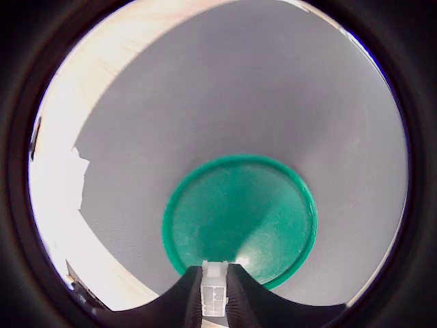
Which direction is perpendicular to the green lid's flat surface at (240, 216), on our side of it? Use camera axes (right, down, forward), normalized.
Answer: (-0.07, -0.05, -1.00)
